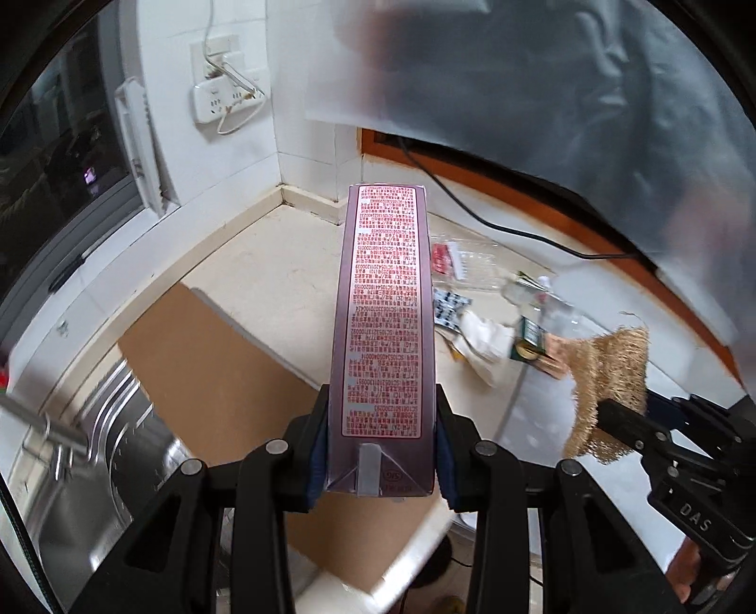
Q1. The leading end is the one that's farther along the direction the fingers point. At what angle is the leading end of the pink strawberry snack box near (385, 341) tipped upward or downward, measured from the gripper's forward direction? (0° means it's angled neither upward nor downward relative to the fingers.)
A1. Upward by 55 degrees

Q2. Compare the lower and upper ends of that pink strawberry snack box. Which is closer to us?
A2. The lower end

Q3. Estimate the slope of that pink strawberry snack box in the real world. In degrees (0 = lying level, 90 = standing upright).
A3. 17 degrees

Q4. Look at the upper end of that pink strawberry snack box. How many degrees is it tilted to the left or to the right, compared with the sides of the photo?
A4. To the right by 1 degree

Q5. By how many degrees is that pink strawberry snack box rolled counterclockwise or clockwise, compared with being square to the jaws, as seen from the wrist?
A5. Clockwise by 2 degrees

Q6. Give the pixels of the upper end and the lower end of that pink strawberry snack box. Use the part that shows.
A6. (387, 184) and (381, 496)

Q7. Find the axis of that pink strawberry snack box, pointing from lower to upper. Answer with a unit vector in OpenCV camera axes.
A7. x=0.03, y=-0.92, z=0.38

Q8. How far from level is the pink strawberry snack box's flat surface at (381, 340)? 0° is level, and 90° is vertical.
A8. 18 degrees

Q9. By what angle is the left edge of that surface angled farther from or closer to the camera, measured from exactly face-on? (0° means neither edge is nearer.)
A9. Closer to the camera by 2 degrees

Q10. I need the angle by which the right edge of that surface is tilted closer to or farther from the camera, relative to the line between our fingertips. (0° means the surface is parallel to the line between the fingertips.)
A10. 0 degrees

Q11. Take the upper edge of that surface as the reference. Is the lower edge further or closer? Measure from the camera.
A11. Closer

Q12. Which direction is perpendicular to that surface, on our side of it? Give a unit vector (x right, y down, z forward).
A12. x=0.02, y=-0.38, z=-0.93

